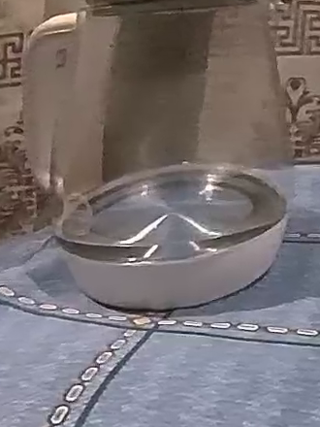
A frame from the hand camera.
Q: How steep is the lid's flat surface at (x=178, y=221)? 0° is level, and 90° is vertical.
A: 9°
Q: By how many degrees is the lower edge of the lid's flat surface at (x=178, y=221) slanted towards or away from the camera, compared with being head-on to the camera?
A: 61° towards the camera
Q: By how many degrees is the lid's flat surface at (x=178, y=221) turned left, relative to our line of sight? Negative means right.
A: 8
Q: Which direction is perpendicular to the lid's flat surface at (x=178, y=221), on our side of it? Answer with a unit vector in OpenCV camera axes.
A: [-0.08, -0.88, -0.47]
